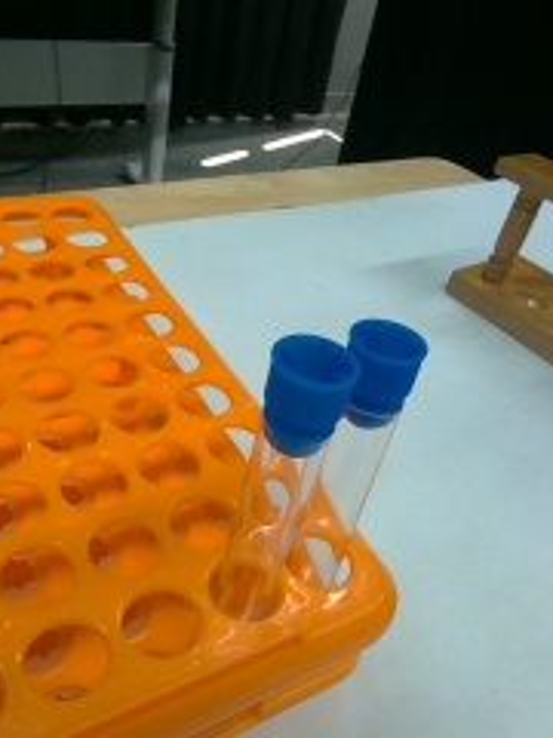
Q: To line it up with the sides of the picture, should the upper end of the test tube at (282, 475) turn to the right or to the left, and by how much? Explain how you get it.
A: Ends: upper (324, 338); lower (237, 619)
Result: turn it to the left by 17°
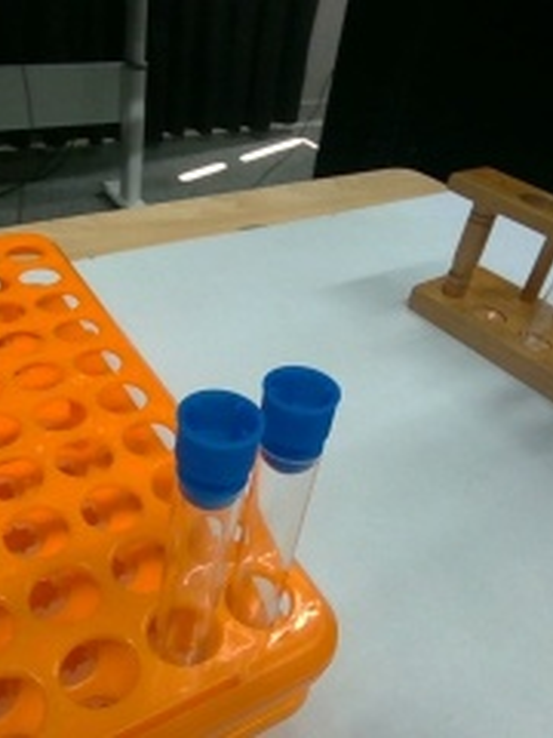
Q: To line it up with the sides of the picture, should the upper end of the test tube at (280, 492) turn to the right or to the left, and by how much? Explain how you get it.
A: Ends: upper (306, 366); lower (252, 626)
Result: turn it to the left by 12°
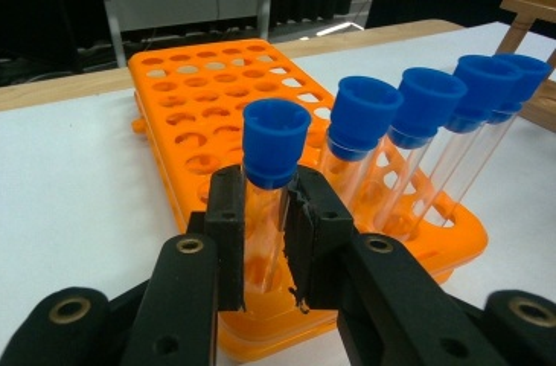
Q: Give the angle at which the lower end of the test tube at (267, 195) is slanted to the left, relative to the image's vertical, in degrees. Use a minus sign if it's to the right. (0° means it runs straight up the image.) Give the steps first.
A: Ends: lower (258, 292); upper (275, 99)
Result: 5
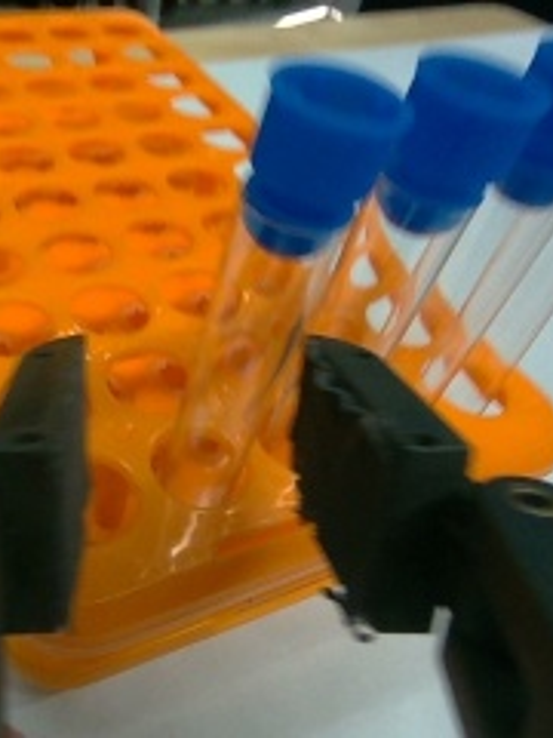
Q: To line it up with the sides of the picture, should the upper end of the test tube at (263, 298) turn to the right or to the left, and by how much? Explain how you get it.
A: Ends: upper (347, 69); lower (187, 505)
Result: turn it to the left by 20°
